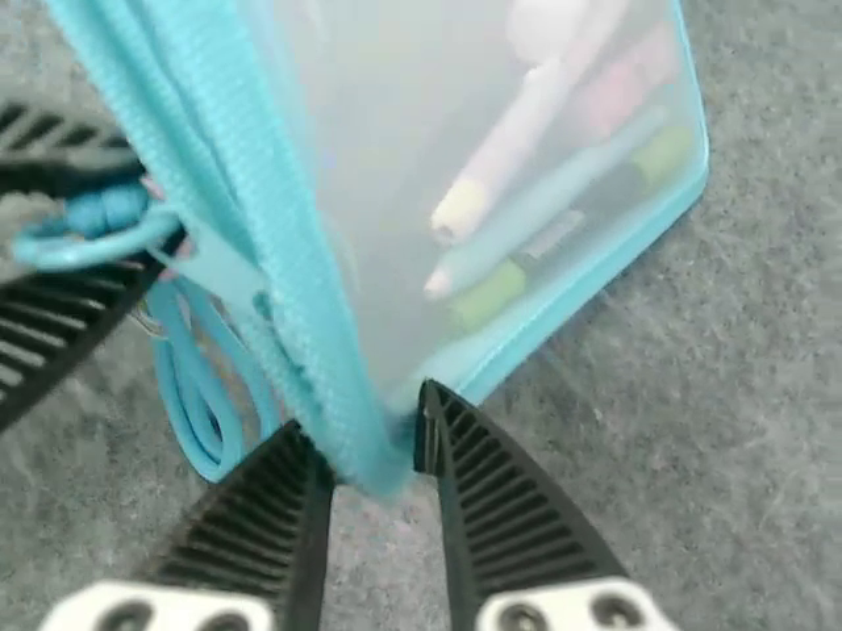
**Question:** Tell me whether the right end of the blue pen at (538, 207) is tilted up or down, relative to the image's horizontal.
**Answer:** Up.

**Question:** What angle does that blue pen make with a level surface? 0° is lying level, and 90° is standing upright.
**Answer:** 20°.

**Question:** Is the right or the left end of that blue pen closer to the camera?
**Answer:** The left end.

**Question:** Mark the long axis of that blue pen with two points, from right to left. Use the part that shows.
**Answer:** (666, 107) and (425, 294)

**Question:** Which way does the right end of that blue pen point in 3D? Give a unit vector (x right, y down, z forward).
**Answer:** [0.69, -0.55, 0.48]

